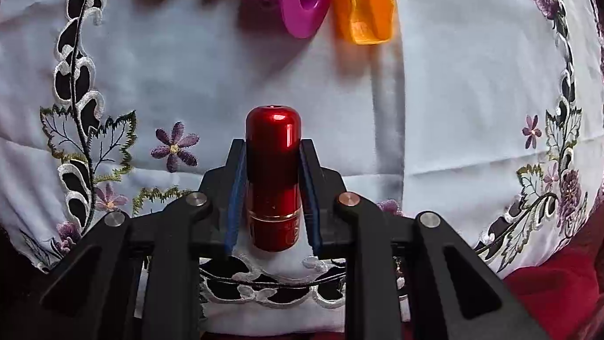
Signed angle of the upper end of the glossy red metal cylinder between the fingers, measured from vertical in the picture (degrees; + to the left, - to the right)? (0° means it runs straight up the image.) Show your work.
Ends: upper (274, 105); lower (272, 251)
Result: -1
